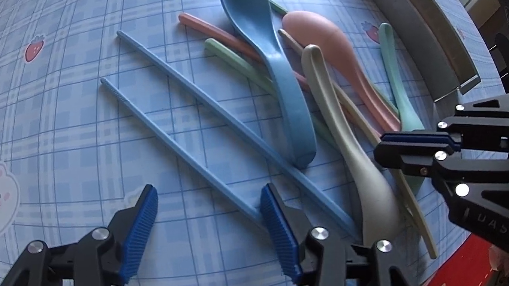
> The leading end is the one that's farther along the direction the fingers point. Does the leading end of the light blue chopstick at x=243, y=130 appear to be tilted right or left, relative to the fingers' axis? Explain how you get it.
Ends: left x=118, y=30; right x=362, y=236
Axis, right to left (right, down, forward): [-0.76, -0.65, 0.02]
Fingers: [-0.20, -0.30, 0.93]
Result: left
